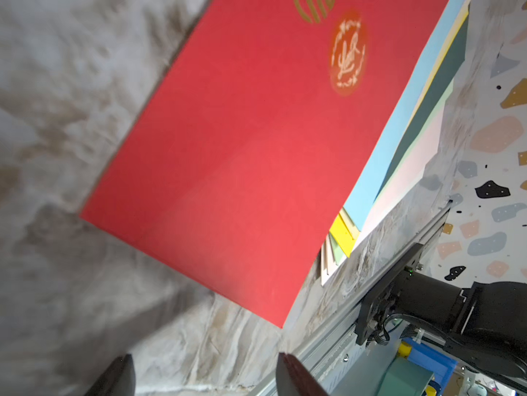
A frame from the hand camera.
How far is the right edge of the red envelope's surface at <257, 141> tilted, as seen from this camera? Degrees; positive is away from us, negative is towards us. 44
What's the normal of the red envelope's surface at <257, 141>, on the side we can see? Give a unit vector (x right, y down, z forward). [0.71, 0.21, -0.67]
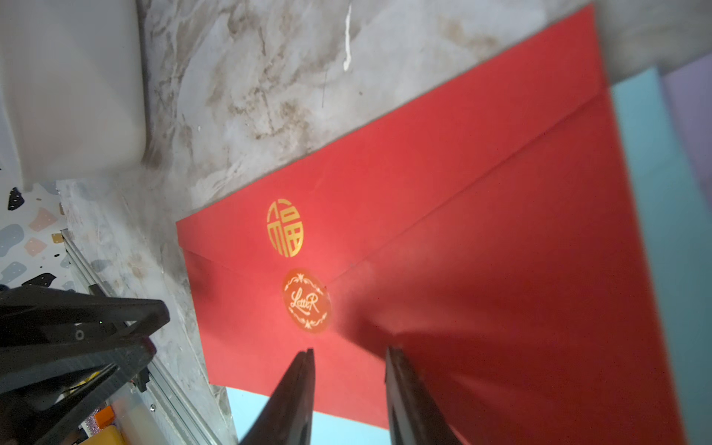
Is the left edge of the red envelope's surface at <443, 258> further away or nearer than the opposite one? further away
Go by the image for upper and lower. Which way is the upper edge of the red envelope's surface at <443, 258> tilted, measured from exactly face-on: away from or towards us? towards
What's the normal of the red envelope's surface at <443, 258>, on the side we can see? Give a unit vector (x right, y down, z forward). [-0.53, 0.18, -0.83]
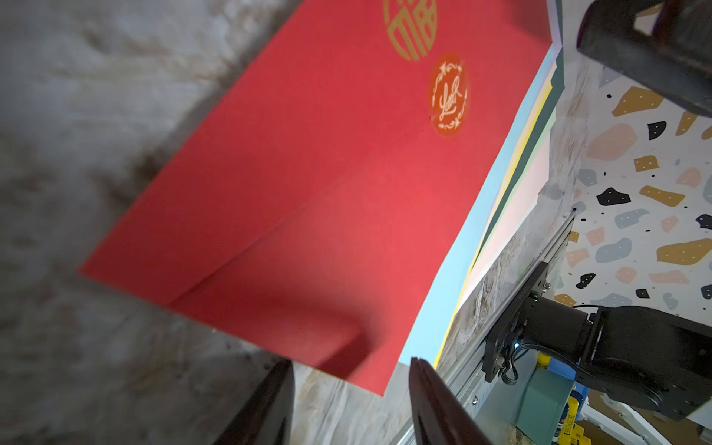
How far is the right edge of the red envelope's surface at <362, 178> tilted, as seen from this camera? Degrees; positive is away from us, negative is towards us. 40
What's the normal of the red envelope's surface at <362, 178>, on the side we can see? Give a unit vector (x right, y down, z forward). [0.62, 0.14, -0.77]
